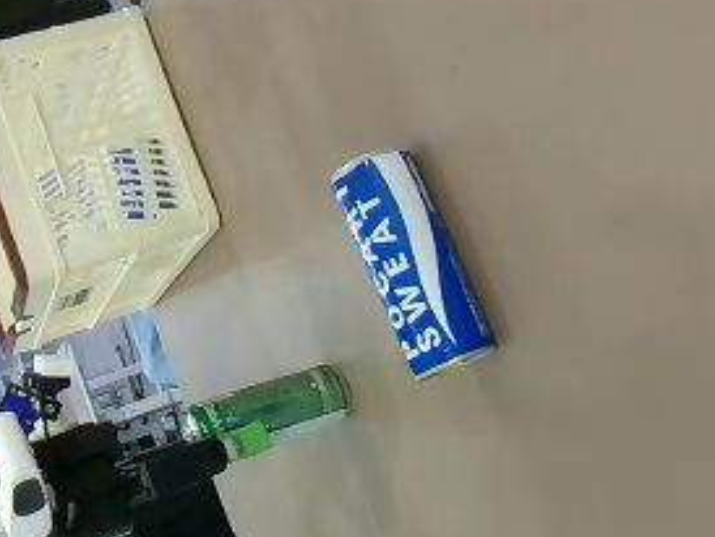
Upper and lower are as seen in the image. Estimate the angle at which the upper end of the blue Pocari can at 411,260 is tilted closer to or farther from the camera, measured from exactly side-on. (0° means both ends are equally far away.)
farther from the camera by 10 degrees
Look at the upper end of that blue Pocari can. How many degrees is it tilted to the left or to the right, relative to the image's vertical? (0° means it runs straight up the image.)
to the left by 24 degrees
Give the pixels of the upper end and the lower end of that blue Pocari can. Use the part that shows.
364,155 and 457,365
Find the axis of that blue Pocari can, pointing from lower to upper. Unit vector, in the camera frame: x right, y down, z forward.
[-0.39, -0.90, 0.19]
